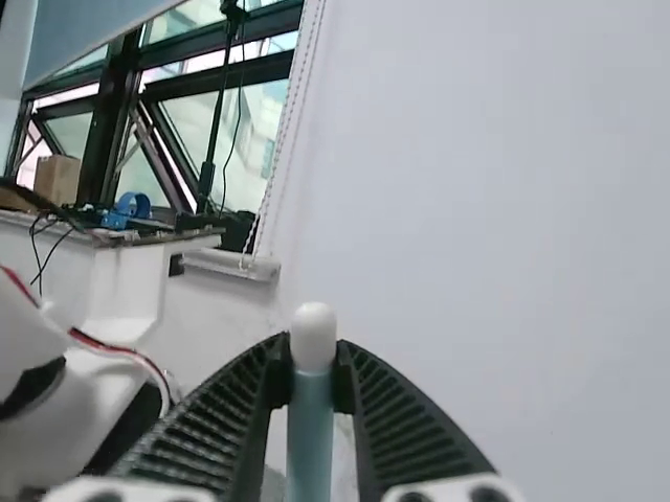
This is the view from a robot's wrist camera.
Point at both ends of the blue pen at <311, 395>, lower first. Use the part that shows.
<305, 501> and <315, 302>
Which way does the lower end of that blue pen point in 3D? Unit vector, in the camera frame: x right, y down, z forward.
[-0.05, 0.97, 0.24]
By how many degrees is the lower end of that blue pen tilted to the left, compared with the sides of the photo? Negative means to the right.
3
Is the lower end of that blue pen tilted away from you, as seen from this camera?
Yes
